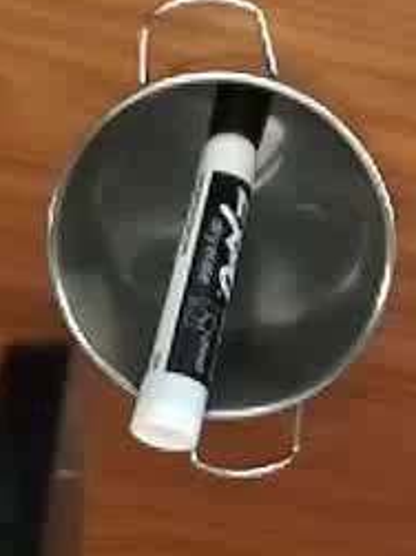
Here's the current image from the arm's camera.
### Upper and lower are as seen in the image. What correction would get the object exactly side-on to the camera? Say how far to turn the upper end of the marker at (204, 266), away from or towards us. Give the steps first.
Ends: upper (246, 84); lower (161, 450)
Axis, lower to upper (right, down, forward): [0.20, -0.86, 0.47]
Result: turn it 29 degrees towards us

